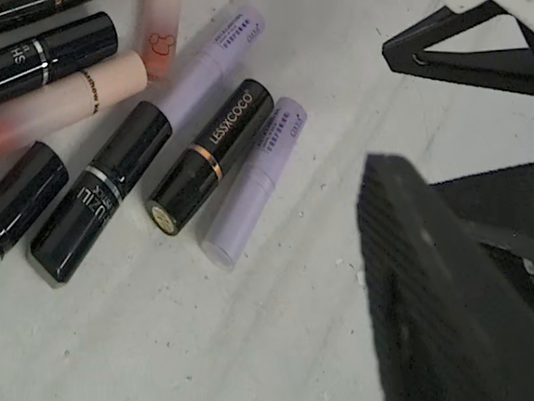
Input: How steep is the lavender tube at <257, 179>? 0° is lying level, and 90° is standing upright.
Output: 0 degrees.
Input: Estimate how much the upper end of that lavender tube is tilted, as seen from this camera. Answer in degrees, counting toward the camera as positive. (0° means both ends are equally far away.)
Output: -26
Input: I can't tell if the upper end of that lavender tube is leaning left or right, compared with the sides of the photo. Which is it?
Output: Right.
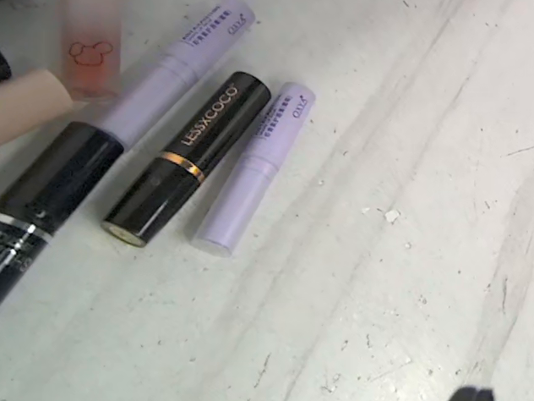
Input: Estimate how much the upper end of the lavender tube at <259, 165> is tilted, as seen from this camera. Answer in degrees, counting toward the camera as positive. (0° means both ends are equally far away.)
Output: -19
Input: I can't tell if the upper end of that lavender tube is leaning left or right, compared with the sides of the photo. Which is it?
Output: Right.
